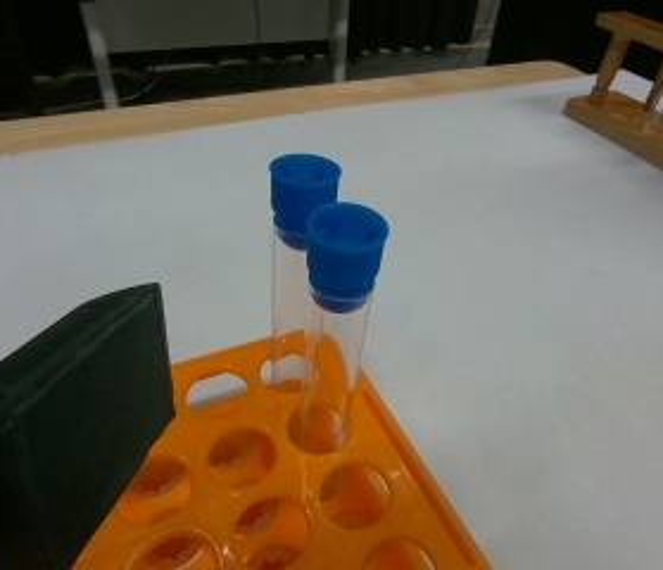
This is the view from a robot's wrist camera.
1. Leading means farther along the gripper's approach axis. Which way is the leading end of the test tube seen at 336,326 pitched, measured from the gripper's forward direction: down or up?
down
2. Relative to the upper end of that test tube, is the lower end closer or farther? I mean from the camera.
farther
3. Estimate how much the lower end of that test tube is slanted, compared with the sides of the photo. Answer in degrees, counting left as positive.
8
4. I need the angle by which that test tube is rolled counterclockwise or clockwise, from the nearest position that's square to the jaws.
9° clockwise
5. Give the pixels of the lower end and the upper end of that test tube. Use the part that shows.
318,453 and 354,204
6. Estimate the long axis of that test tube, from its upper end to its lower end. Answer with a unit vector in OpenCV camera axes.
x=-0.10, y=0.75, z=0.66
